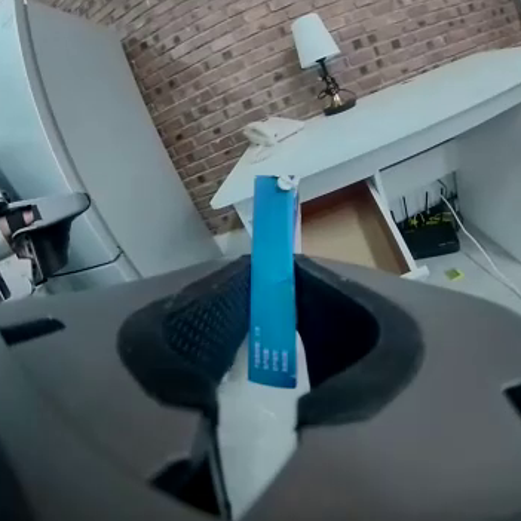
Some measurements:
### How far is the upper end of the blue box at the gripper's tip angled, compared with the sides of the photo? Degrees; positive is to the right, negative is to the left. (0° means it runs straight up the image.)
1

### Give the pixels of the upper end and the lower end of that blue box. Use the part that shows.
(x=274, y=176) and (x=271, y=386)

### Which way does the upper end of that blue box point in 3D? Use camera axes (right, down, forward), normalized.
(0.03, -1.00, -0.06)

